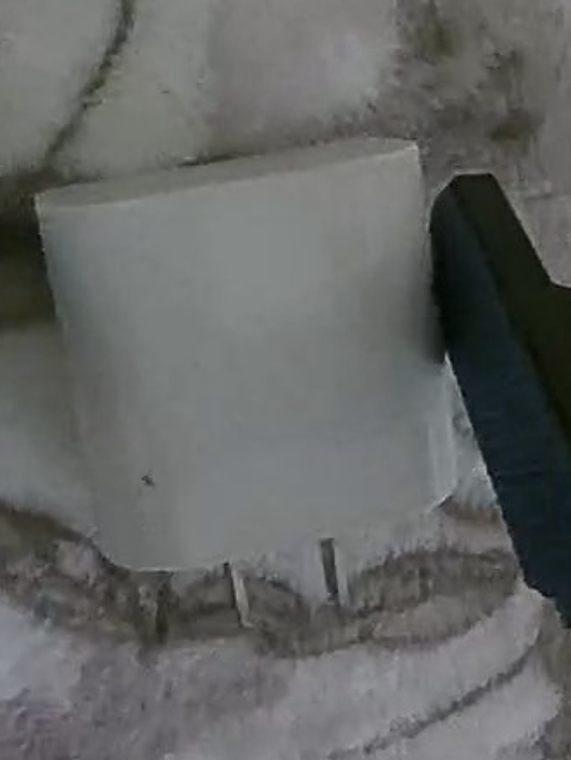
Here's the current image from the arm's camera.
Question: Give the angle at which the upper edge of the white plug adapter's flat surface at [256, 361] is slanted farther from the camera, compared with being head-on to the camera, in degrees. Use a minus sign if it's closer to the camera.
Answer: -20

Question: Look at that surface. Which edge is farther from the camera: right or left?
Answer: The right edge

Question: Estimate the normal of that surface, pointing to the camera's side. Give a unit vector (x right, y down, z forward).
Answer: x=0.17, y=0.35, z=-0.92

